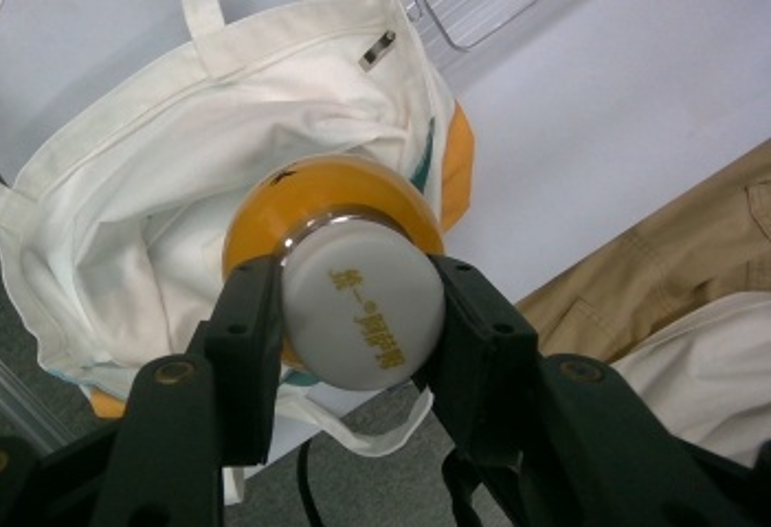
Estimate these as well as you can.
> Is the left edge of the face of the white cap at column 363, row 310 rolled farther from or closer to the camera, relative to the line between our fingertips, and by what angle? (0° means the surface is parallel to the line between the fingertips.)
Farther from the camera by 1 degree
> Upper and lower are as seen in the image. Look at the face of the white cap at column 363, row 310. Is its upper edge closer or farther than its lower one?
Closer
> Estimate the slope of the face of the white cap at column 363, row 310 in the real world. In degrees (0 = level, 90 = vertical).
3 degrees
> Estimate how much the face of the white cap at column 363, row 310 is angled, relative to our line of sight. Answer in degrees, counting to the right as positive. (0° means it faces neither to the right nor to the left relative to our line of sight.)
6
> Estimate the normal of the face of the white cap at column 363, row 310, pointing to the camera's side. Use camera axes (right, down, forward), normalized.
(0.14, 0.14, -0.98)
